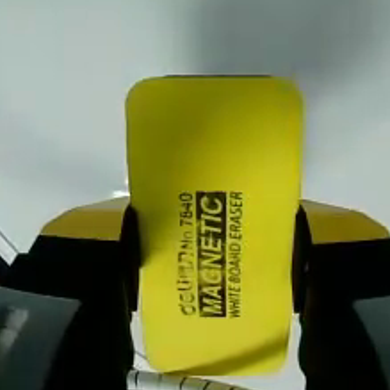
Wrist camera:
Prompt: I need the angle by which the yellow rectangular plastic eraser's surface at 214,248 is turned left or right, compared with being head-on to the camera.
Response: left by 2 deg

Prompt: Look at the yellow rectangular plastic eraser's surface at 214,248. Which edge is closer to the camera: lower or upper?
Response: the upper edge

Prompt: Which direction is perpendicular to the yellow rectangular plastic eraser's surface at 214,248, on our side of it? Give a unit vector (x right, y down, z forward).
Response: [-0.09, 0.26, -0.96]

